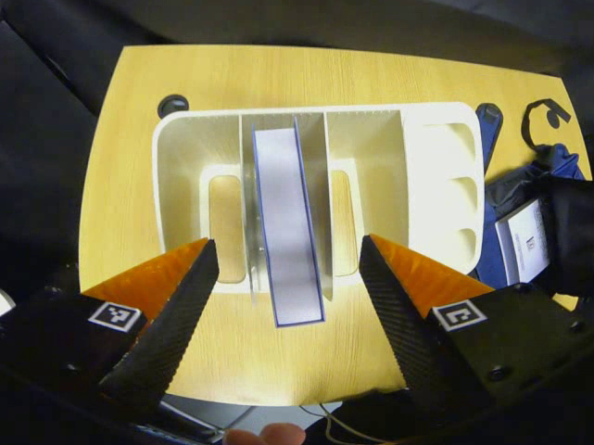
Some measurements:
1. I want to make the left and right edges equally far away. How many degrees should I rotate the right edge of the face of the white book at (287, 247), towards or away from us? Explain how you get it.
Normal (right, down, forward): (0.12, 0.01, -0.99)
Result: Turn it towards us by 5 deg
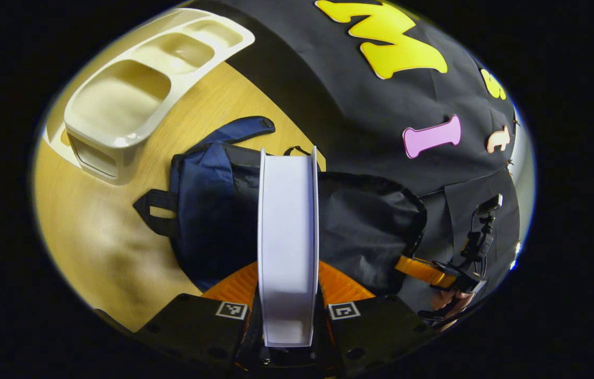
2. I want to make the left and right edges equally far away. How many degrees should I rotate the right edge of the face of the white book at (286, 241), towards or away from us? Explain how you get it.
Normal (right, down, forward): (0.07, -0.25, -0.97)
Result: Turn it towards us by 1 deg
